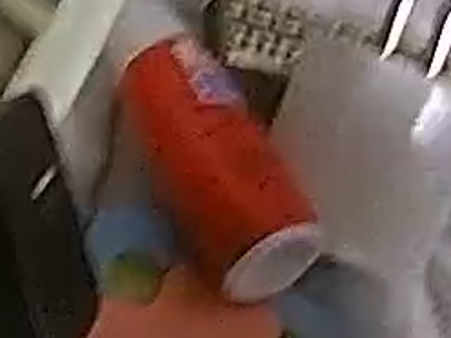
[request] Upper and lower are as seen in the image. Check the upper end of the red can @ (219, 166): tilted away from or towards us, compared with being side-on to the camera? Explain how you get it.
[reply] Ends: upper (156, 42); lower (278, 291)
Axis, lower to upper (right, down, forward): x=-0.41, y=-0.79, z=0.45
Result: Away
